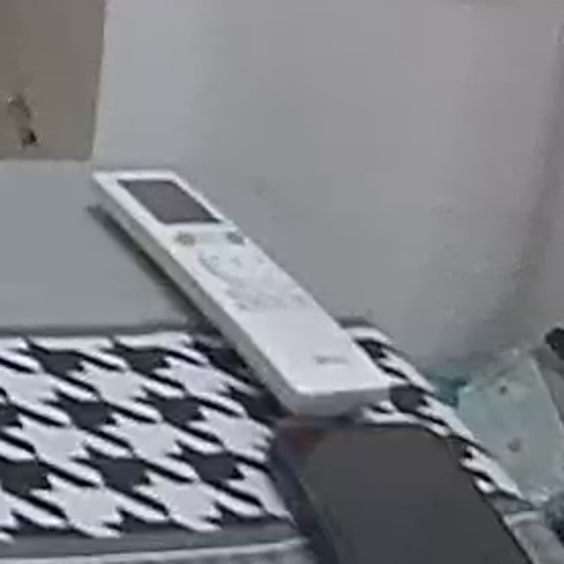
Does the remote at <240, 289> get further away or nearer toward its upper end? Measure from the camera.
Further away.
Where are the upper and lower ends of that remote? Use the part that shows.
<107, 161> and <365, 423>
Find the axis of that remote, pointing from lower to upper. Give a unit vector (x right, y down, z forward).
(-0.54, -0.46, 0.70)
